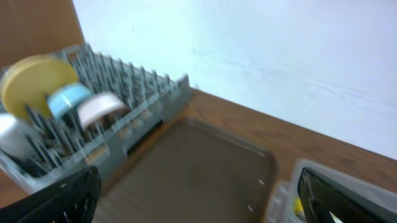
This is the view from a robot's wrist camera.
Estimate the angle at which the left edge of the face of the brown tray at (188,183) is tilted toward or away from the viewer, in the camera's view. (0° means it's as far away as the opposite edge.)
0 degrees.
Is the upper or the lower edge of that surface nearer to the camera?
Lower.
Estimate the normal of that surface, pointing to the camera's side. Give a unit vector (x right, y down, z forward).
(0.03, -0.78, -0.63)
